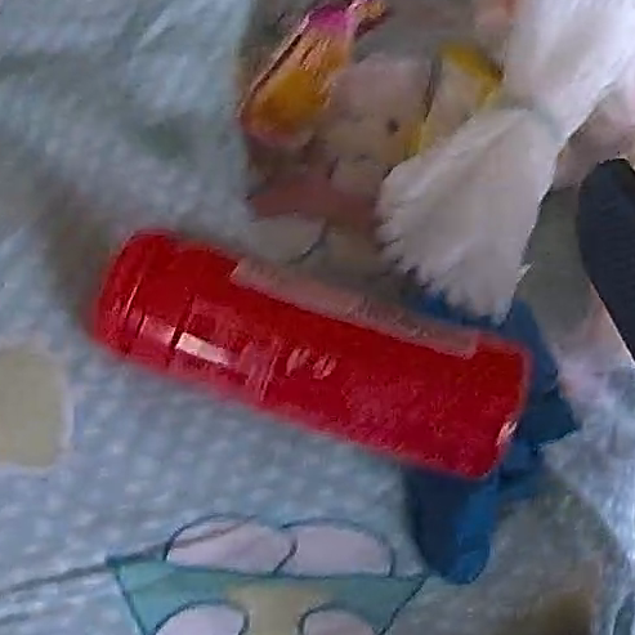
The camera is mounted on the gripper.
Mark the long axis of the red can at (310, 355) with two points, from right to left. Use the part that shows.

(516, 425) and (109, 267)

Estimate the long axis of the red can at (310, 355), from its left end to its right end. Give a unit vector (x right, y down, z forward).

(0.92, 0.38, 0.01)

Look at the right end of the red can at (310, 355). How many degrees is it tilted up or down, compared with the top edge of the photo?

21° down

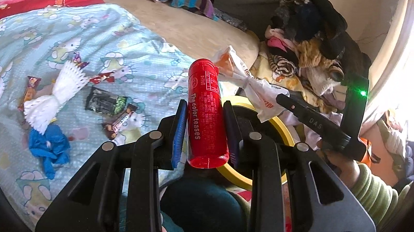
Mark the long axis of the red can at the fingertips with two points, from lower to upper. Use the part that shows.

(211, 168) and (201, 58)

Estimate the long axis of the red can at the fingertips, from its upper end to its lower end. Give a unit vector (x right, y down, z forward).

(0.09, 0.88, -0.46)

